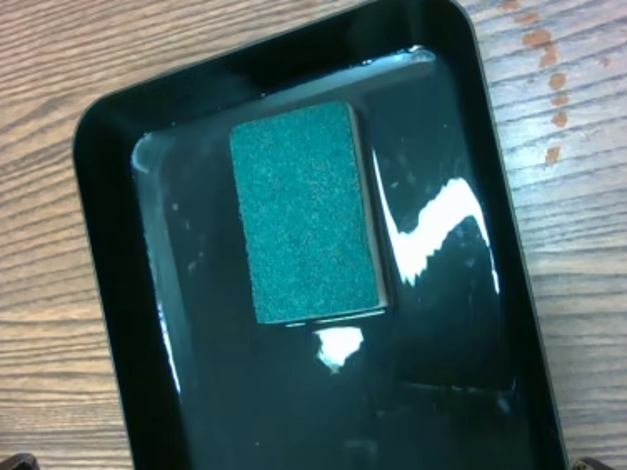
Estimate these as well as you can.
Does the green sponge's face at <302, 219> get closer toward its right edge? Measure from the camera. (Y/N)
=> Y
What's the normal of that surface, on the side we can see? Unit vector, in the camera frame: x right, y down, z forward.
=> (-0.25, -0.06, -0.97)
